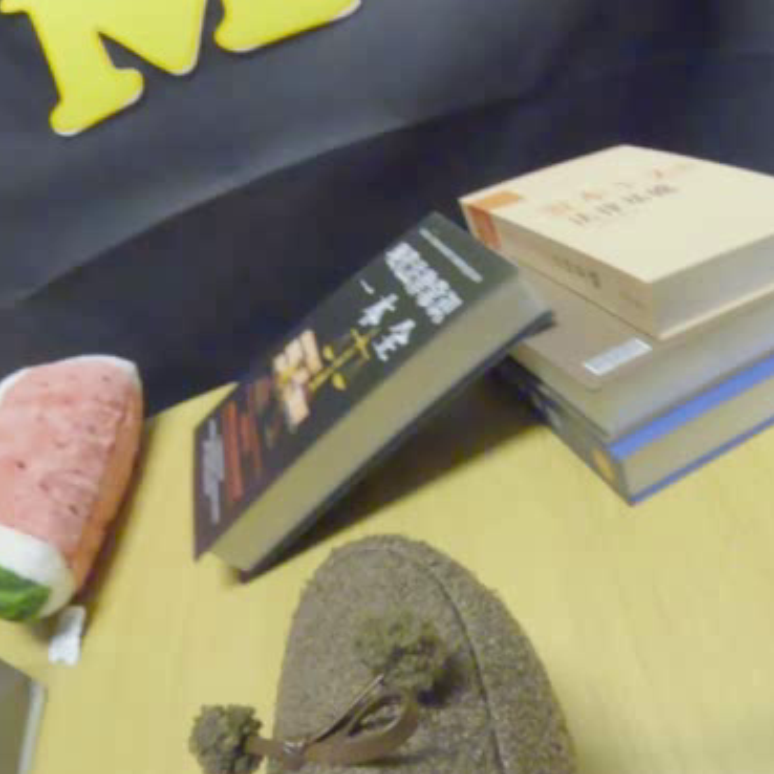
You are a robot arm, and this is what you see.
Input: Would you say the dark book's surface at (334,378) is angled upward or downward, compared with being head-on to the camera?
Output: up
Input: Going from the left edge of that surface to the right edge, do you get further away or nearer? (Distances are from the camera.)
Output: nearer
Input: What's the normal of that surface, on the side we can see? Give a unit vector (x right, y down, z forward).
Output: [-0.68, -0.53, -0.51]
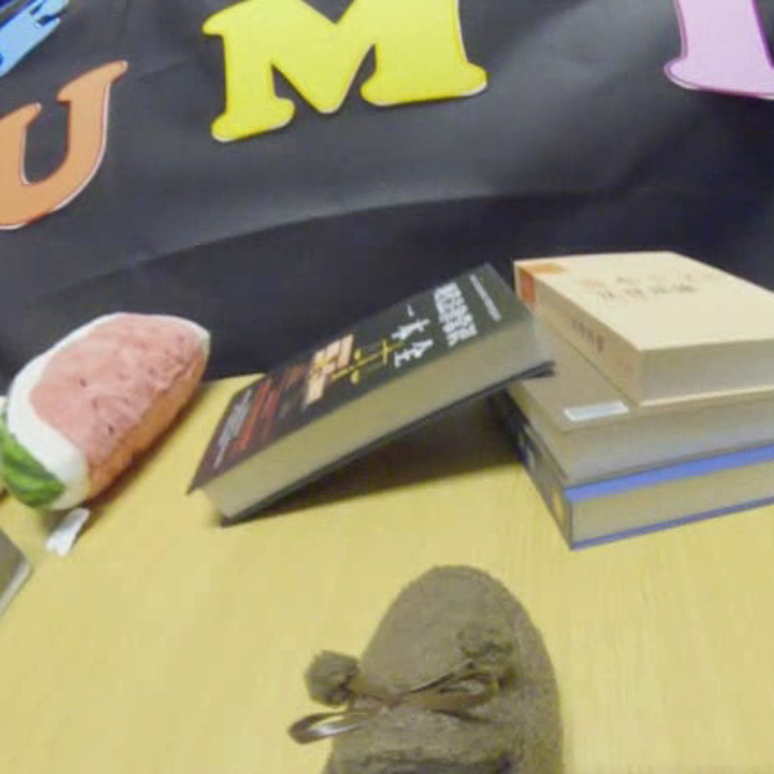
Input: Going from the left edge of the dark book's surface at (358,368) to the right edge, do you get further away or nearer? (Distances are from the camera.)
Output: nearer
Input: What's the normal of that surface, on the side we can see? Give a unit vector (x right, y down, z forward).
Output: [-0.54, -0.74, -0.40]
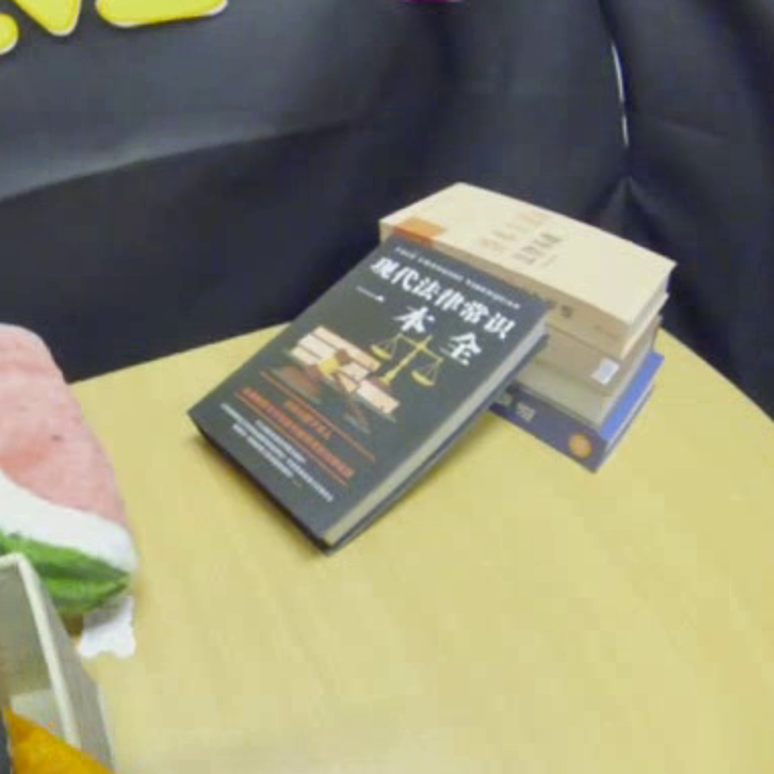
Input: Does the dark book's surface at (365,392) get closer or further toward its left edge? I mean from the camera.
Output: further
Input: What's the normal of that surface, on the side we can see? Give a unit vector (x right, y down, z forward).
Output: [-0.14, -0.54, -0.83]
